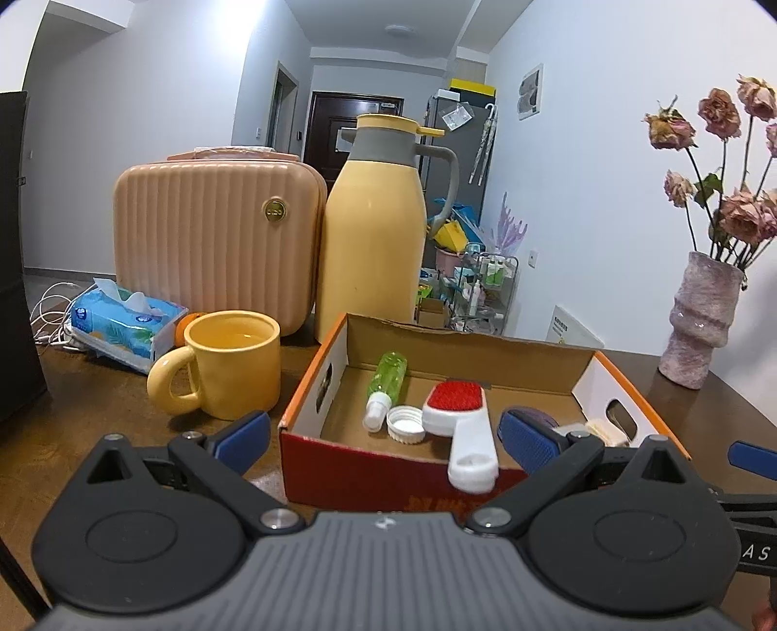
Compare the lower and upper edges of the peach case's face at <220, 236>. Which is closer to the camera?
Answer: upper
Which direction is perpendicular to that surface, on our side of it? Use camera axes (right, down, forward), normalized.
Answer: (0.05, 0.35, -0.94)
